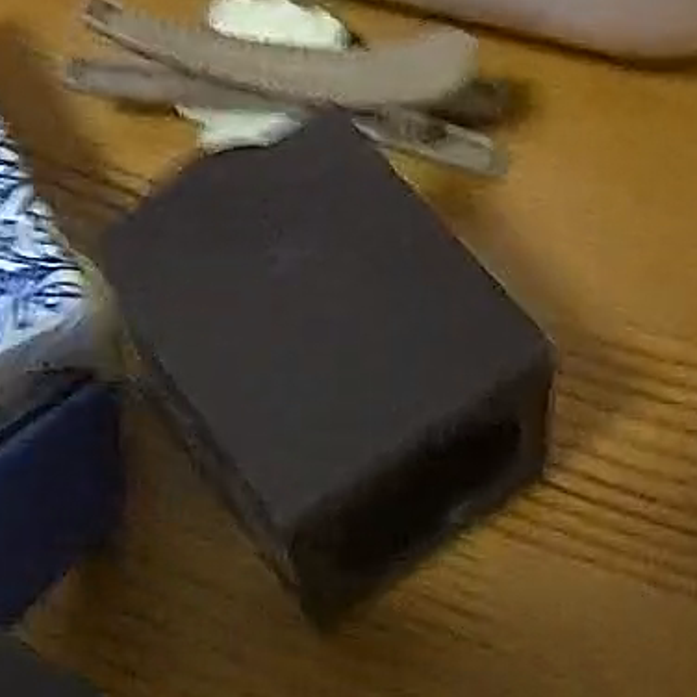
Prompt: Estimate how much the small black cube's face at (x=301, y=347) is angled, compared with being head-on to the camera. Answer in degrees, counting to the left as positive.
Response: 7

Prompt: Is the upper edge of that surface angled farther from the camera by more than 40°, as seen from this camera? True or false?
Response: False.

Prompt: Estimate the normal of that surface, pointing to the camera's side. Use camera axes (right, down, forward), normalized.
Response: (-0.09, -0.47, -0.88)

